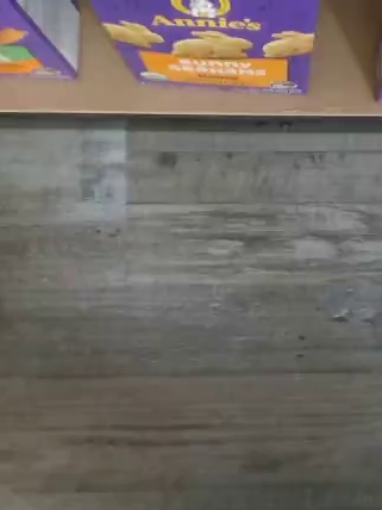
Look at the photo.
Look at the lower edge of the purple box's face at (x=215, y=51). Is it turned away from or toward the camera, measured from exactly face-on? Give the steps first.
Normal (right, down, forward): x=-0.04, y=1.00, z=-0.07
Result: away
